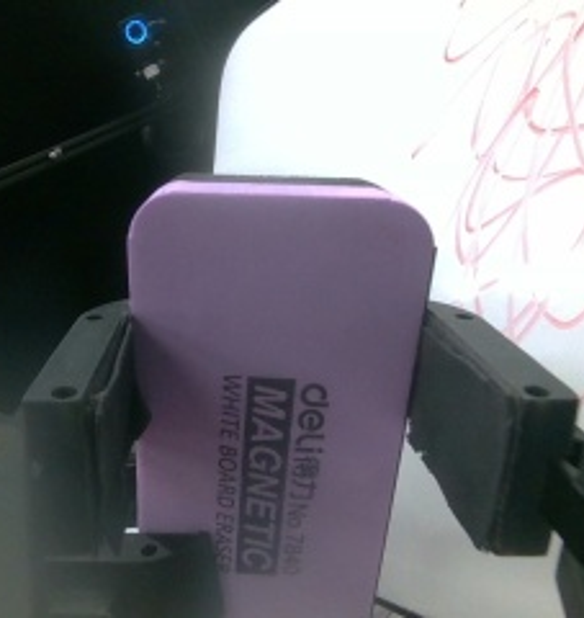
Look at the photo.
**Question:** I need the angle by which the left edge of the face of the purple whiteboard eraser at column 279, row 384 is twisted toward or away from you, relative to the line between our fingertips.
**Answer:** away from me by 1 degree

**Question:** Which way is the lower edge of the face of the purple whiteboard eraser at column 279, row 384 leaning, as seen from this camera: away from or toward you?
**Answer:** away from me

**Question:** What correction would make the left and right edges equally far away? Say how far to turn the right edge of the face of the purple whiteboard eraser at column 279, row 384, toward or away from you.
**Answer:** turn it toward me by 6 degrees

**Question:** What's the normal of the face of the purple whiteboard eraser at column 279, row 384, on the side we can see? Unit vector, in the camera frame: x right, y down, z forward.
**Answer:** [0.12, 0.14, -0.98]

